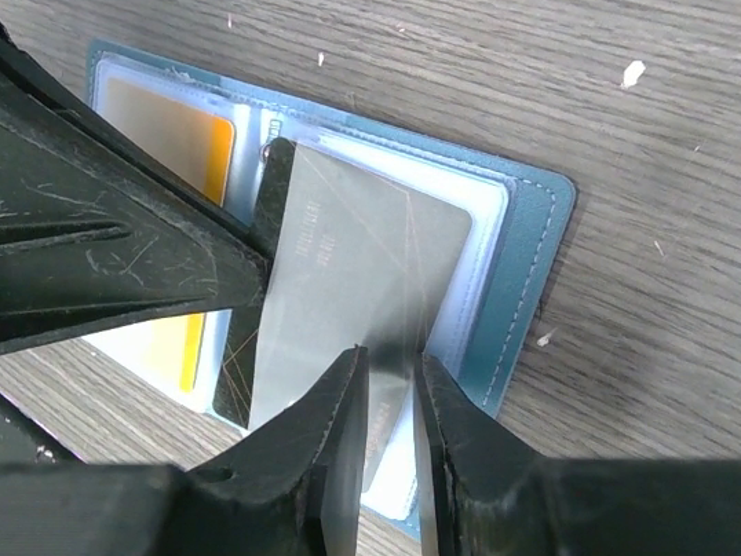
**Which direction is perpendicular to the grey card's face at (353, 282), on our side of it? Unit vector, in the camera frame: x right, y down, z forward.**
(-0.40, 0.14, -0.91)

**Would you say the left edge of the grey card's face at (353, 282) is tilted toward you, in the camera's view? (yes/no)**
No.

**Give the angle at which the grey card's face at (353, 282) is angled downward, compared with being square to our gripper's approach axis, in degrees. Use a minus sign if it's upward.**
-40

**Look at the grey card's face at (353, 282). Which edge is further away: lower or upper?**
Lower.

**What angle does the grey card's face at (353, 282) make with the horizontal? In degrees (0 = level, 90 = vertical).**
6 deg.

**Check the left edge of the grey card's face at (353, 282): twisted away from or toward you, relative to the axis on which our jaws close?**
Away.

